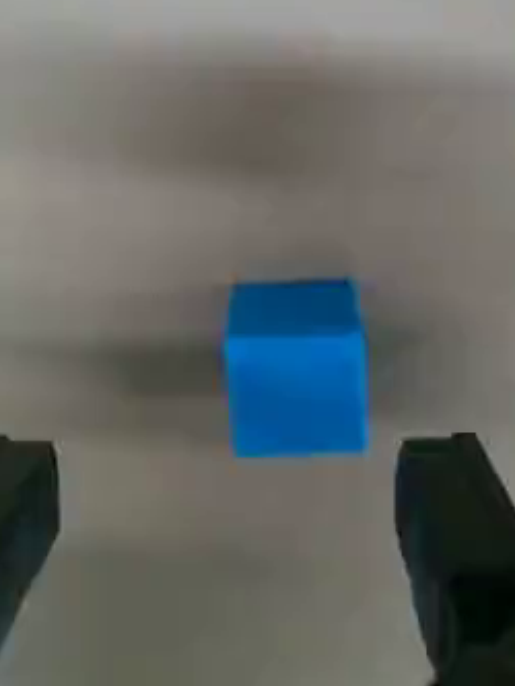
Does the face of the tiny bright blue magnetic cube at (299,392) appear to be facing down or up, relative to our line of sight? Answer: Down
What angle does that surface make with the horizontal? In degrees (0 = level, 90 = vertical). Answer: 2°
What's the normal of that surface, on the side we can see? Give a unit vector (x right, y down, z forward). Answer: [-0.03, 0.43, -0.90]
